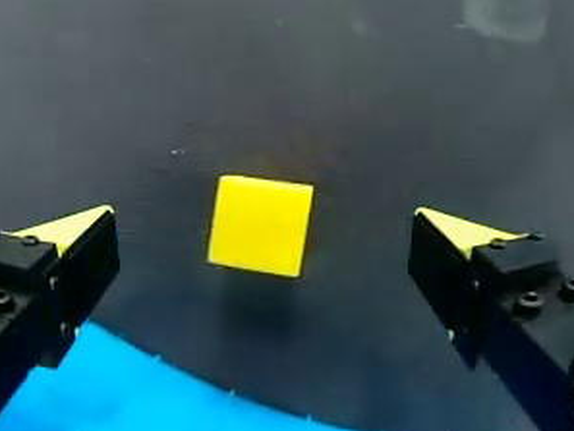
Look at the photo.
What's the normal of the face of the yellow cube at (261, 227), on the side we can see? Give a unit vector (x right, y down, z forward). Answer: (-0.05, 0.06, -1.00)
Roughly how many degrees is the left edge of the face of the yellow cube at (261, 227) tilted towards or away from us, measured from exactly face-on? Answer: Away by 7 degrees
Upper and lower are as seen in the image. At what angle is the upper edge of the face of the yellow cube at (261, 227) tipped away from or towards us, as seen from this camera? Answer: Towards by 5 degrees
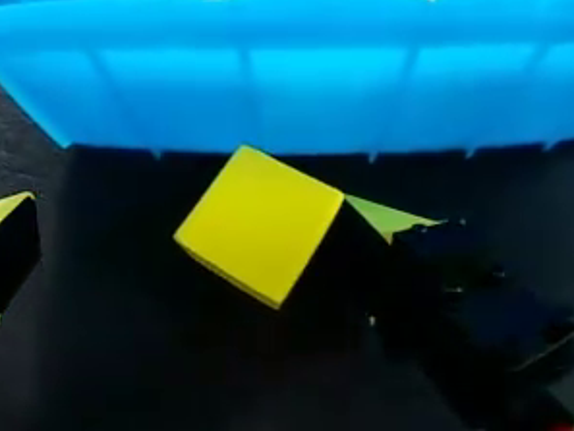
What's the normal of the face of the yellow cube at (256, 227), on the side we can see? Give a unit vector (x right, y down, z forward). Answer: (0.00, -0.25, -0.97)
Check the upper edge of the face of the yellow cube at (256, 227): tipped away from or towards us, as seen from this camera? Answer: Away
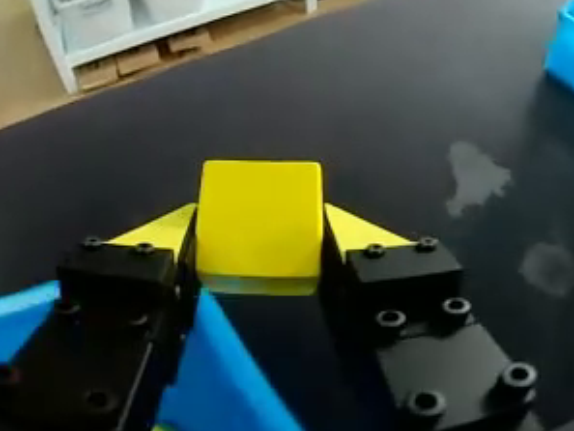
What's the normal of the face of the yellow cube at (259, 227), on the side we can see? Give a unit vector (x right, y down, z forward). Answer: (0.01, -0.28, -0.96)
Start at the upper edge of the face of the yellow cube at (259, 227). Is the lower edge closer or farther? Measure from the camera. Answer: Closer
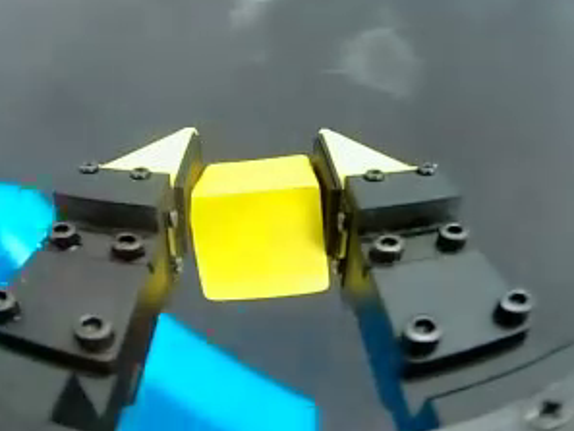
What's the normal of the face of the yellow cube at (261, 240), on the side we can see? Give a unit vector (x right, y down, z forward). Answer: (0.04, 0.42, -0.91)
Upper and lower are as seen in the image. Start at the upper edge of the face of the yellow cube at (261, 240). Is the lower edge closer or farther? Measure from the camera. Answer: Farther
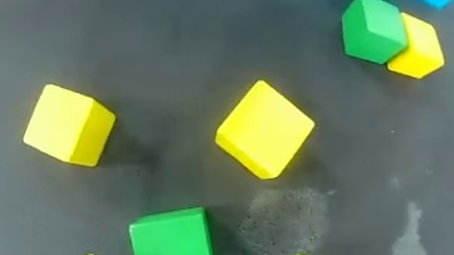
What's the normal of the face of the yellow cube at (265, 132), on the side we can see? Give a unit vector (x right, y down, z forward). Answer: (0.00, -0.18, -0.98)
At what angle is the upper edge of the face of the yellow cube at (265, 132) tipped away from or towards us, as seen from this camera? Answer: Away by 9 degrees
